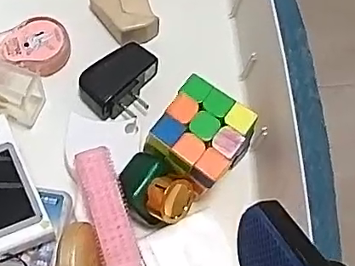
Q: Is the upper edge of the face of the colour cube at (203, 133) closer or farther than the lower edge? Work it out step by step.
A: Normal (right, down, forward): x=0.10, y=-0.37, z=-0.92
Result: farther
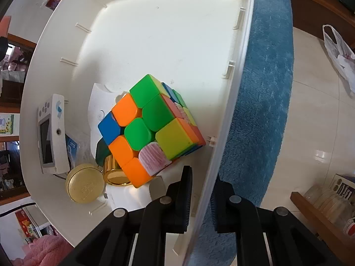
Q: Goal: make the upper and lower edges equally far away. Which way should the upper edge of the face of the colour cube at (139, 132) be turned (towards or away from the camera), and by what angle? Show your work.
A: Normal (right, down, forward): x=-0.29, y=0.04, z=-0.96
Result: turn it 2° away from the camera
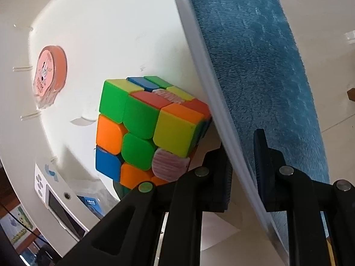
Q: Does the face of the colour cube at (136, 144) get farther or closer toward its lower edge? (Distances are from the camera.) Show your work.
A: Normal (right, down, forward): x=-0.31, y=0.30, z=-0.90
Result: farther
